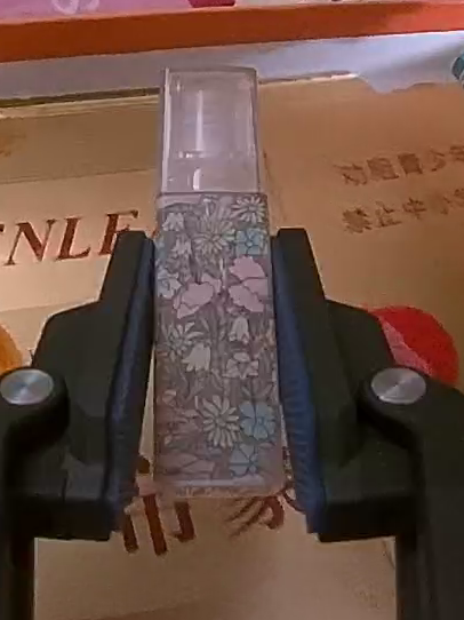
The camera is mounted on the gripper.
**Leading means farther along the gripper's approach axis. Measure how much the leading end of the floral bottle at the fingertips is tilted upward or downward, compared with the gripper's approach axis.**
36° up

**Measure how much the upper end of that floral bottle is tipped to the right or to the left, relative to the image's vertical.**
2° left

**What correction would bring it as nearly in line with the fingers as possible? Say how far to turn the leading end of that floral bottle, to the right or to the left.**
turn it 2° right

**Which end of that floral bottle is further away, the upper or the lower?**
upper

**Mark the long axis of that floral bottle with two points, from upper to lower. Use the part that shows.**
(x=205, y=66) and (x=220, y=505)

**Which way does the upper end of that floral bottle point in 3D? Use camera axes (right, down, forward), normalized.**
(-0.04, -0.94, 0.33)

